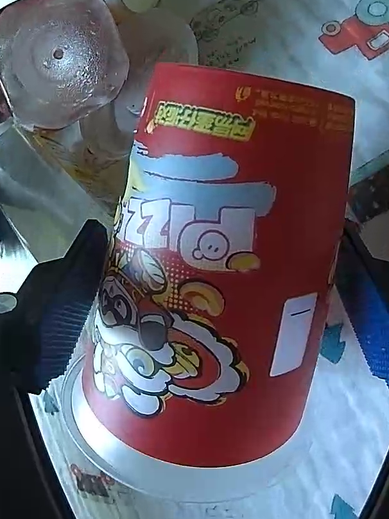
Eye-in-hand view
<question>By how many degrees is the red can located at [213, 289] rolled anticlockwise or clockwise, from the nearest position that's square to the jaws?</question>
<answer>Clockwise by 15°</answer>
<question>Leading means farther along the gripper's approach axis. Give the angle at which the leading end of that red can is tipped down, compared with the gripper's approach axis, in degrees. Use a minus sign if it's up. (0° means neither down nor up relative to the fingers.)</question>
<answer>-65</answer>
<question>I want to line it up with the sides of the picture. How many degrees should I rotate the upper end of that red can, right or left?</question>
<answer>Turn it left by 14°</answer>
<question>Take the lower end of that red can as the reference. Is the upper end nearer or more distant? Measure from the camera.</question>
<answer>Nearer</answer>
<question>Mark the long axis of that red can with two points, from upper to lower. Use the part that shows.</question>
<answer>[263, 76] and [157, 493]</answer>
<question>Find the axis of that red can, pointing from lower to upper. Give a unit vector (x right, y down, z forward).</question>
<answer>[0.23, -0.96, -0.17]</answer>
